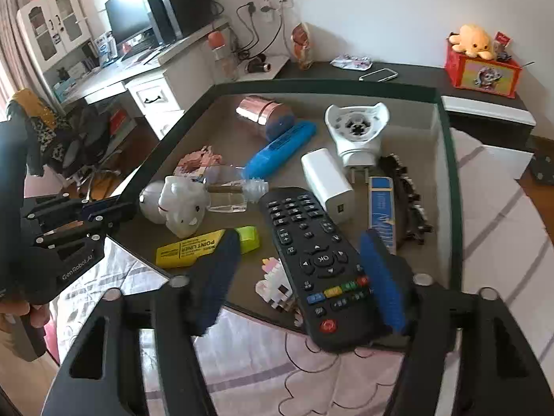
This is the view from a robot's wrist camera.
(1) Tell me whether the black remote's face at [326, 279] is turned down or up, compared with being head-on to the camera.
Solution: up
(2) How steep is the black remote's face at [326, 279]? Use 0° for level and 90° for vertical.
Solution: 24°
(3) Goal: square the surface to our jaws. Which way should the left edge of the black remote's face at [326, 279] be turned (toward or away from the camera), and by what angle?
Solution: turn it toward the camera by 7°
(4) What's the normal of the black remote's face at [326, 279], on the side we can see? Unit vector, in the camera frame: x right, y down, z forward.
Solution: [-0.16, -0.83, -0.53]
